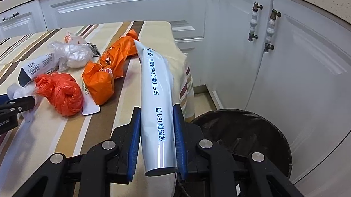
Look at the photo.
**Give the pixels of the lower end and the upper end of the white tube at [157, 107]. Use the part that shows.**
[161, 175] and [153, 39]

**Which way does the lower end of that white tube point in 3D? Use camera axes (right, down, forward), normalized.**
x=0.12, y=0.82, z=-0.55

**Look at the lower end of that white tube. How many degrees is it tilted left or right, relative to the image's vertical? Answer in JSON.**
{"direction": "right", "degrees": 3}

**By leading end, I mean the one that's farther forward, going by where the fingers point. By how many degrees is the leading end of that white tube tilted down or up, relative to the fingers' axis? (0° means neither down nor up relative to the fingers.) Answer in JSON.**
{"direction": "up", "degrees": 31}

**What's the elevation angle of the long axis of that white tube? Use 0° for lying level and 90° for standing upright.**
13 degrees

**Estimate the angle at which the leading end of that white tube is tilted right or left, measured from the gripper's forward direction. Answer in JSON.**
{"direction": "left", "degrees": 3}

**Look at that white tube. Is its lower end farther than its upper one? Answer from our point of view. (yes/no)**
no

